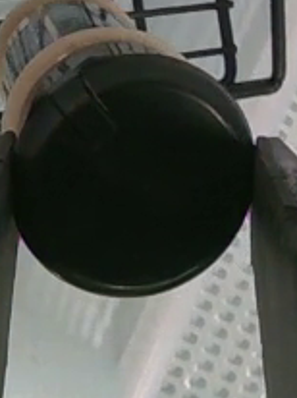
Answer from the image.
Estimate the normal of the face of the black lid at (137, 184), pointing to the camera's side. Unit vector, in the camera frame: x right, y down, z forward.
x=0.15, y=0.32, z=-0.94

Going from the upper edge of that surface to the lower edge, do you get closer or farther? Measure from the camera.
Farther.

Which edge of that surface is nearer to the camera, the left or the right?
Left.

